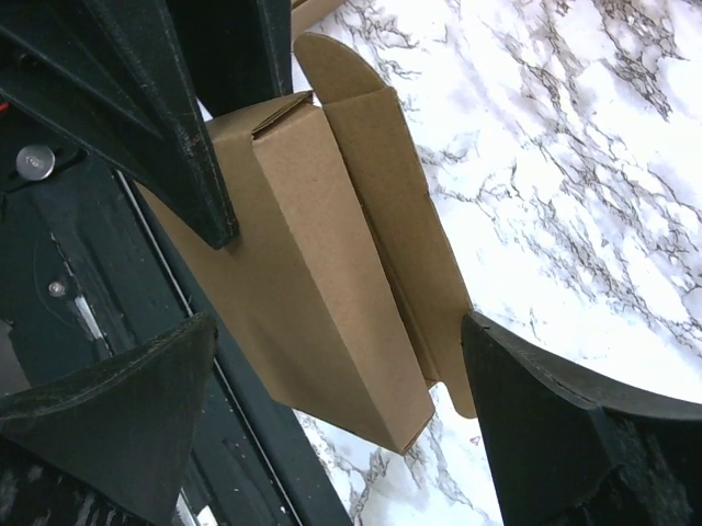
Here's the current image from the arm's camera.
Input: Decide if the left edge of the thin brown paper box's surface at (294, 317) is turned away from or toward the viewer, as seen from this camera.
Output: away
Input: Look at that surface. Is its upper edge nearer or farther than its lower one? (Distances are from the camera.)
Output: nearer
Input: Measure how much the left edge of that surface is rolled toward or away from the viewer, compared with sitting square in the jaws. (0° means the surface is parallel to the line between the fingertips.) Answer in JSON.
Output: {"direction": "away", "degrees": 36}
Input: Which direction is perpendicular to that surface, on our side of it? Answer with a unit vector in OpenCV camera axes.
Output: [-0.58, 0.55, -0.60]
